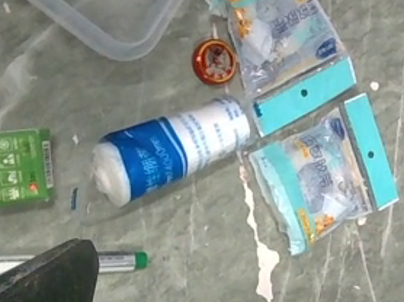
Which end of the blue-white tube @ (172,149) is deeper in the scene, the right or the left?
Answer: the right end
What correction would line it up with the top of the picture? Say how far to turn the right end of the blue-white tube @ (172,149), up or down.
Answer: turn it down by 23 degrees
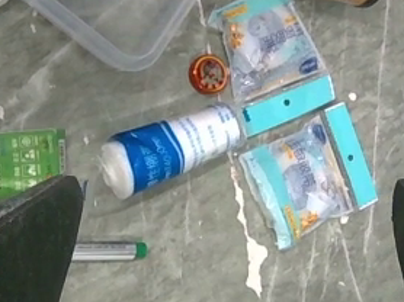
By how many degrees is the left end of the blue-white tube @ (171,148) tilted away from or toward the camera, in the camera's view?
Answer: toward the camera by 25 degrees
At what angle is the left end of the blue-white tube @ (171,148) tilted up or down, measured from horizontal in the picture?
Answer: down by 21 degrees
